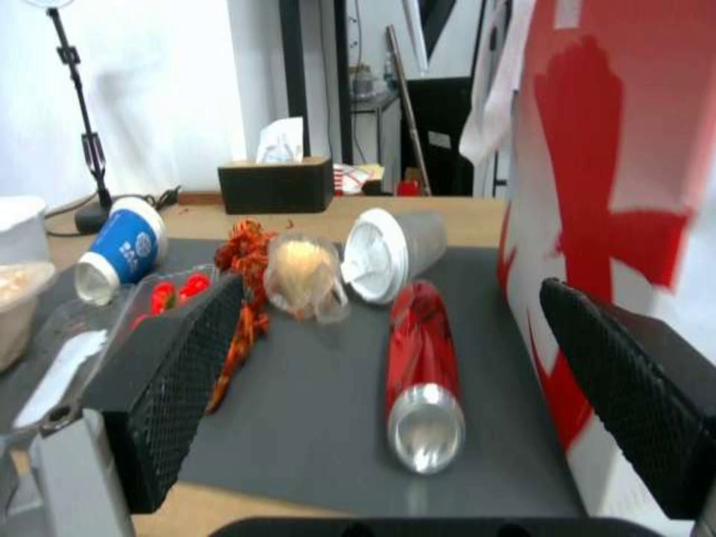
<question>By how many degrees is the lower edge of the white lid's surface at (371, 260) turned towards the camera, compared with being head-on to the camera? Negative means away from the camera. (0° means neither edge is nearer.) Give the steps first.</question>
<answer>Normal (right, down, forward): x=-0.61, y=0.18, z=-0.77
Result: -12</answer>
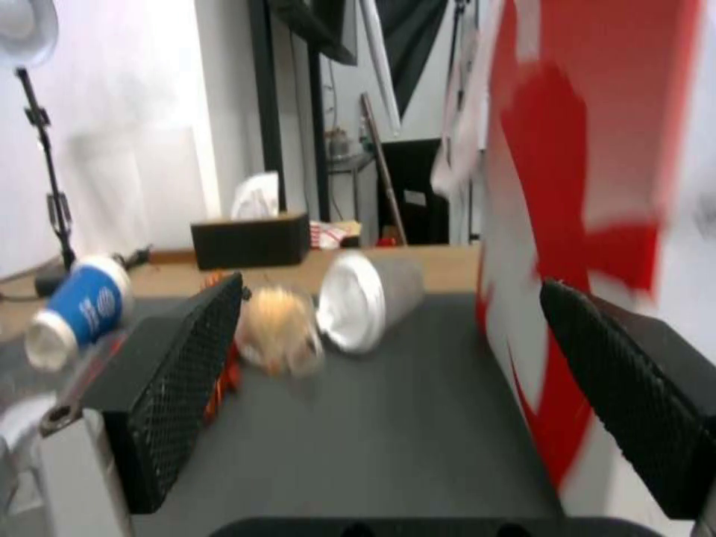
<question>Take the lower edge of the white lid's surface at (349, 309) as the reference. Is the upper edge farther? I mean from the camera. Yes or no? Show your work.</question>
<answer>Normal (right, down, forward): x=-0.51, y=0.08, z=-0.85
Result: No.</answer>
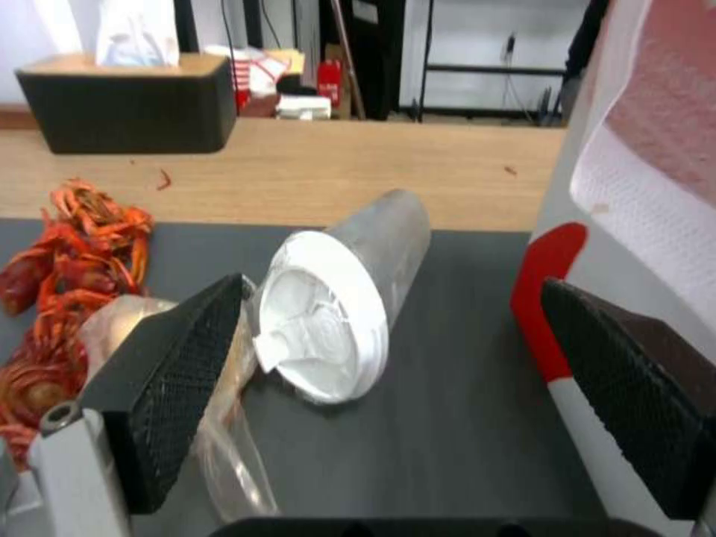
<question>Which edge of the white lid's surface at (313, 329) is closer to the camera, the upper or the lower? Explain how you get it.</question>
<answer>Normal (right, down, forward): x=-0.39, y=0.36, z=-0.85
Result: The upper edge.</answer>
